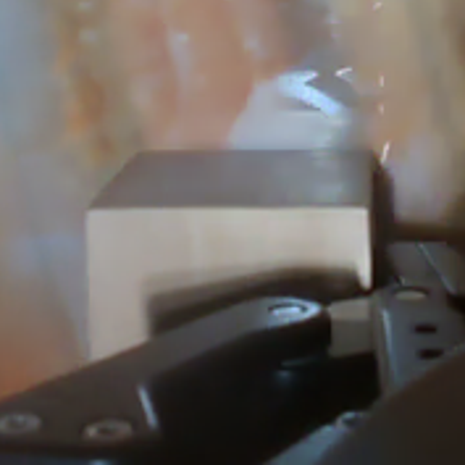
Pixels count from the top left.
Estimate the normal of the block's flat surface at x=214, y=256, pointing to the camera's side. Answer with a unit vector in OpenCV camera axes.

x=-0.14, y=0.22, z=-0.97

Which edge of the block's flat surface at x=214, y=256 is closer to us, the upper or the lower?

Upper.

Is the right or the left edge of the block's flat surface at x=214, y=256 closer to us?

Right.

